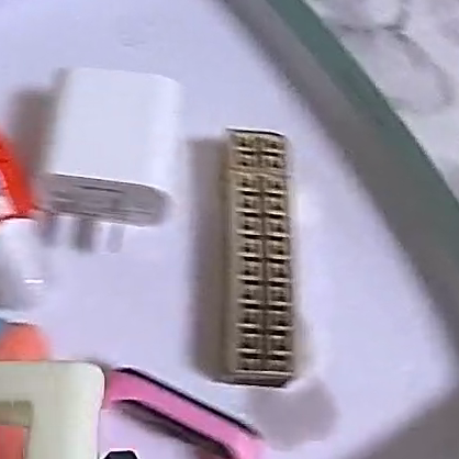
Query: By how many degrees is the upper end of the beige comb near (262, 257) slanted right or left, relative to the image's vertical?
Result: 3 degrees left.
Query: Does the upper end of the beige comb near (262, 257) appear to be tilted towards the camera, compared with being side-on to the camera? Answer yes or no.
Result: No.
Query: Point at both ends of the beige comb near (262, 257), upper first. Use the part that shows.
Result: (250, 128) and (266, 387)
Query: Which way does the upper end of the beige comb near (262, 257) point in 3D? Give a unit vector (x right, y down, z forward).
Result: x=-0.04, y=-0.91, z=0.42
